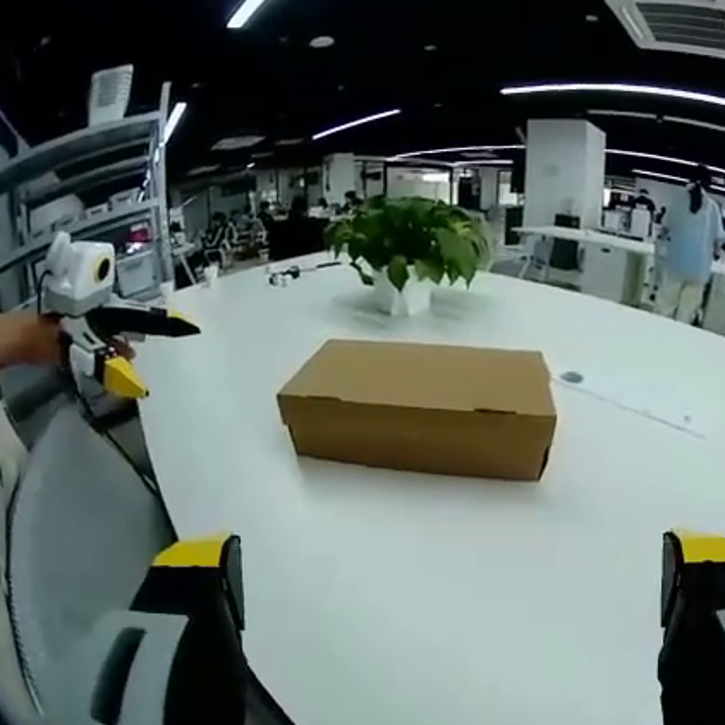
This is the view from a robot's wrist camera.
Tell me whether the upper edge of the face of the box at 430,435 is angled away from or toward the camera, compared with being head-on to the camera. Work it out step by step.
Normal (right, down, forward): x=-0.32, y=0.47, z=-0.82
Result: Toward

